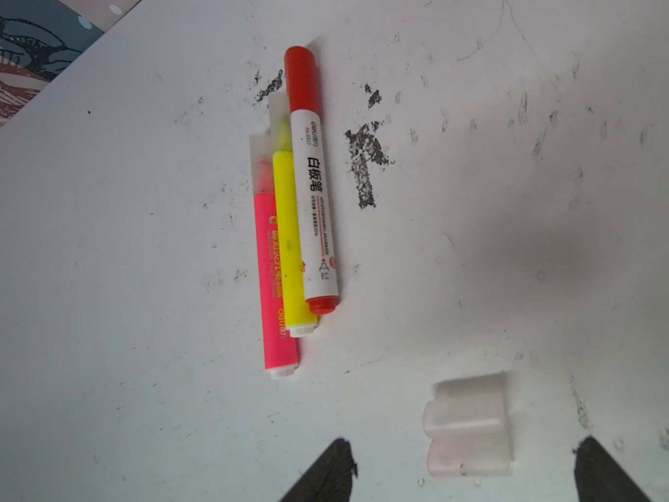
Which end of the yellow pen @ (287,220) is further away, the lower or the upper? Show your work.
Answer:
Ends: upper (276,92); lower (298,336)
Axis, lower to upper (right, down, forward): [-0.10, -0.96, 0.27]
Result: upper
